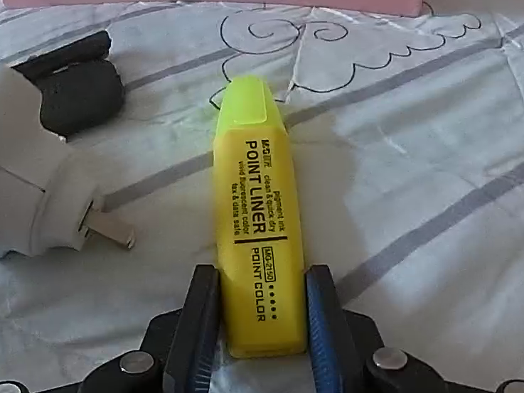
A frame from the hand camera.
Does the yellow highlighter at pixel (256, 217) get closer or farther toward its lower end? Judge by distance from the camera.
Closer

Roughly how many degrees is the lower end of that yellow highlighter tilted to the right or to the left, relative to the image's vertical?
5 deg right

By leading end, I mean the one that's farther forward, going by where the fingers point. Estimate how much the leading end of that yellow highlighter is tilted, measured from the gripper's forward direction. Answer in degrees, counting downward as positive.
-44

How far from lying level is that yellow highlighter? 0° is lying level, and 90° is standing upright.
11 deg

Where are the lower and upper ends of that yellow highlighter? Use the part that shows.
(269, 358) and (244, 75)

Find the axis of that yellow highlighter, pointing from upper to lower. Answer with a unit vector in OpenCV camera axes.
[0.09, 0.89, -0.46]

